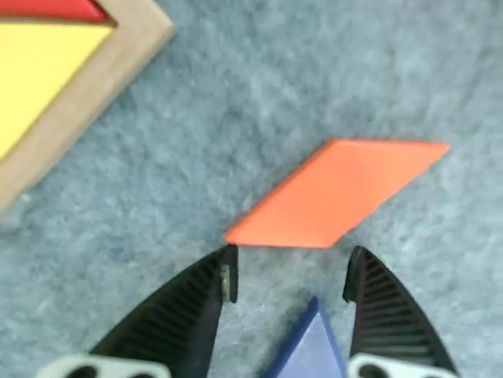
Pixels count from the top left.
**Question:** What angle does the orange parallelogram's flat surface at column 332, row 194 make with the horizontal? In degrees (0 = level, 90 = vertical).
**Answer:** 5 deg

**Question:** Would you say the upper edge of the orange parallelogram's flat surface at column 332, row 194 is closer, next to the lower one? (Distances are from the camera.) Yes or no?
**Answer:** yes

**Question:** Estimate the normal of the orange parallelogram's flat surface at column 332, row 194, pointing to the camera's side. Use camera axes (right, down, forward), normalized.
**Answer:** [-0.01, 0.39, -0.92]

